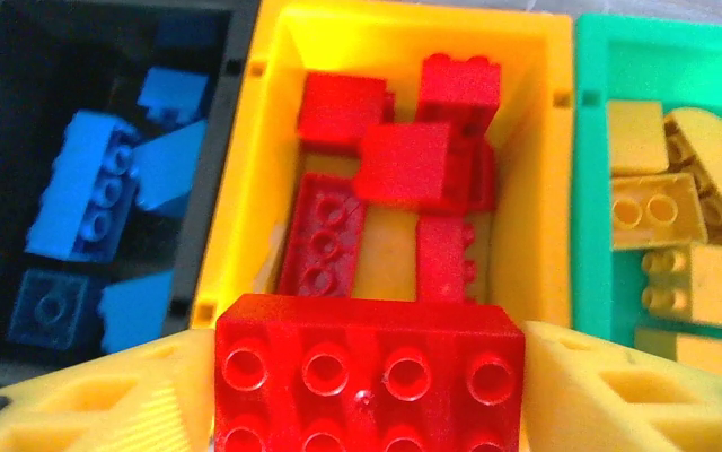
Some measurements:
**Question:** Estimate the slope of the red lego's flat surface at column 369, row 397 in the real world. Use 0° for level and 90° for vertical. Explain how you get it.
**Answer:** Normal (right, down, forward): x=-0.02, y=0.13, z=-0.99
Up: x=-0.07, y=-0.15, z=-0.99
Result: 16 degrees

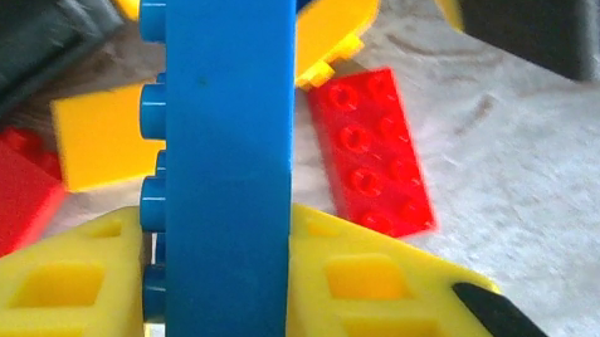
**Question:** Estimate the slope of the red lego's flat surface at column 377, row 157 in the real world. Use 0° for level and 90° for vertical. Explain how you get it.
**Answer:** Normal (right, down, forward): x=0.26, y=0.06, z=-0.96
Up: x=0.25, y=0.06, z=-0.97
Result: 1 degree

